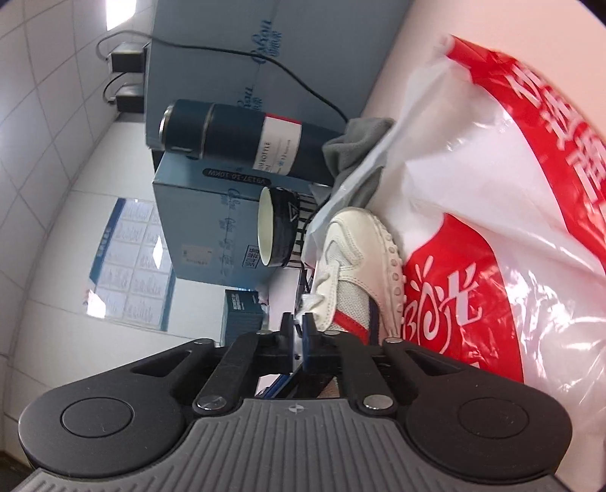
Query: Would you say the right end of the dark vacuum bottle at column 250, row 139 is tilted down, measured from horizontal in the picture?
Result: yes
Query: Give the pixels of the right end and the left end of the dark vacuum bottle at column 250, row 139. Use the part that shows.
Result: column 339, row 162 and column 160, row 123
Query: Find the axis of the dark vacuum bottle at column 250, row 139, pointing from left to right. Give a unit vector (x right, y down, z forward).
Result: [0.94, 0.18, 0.27]
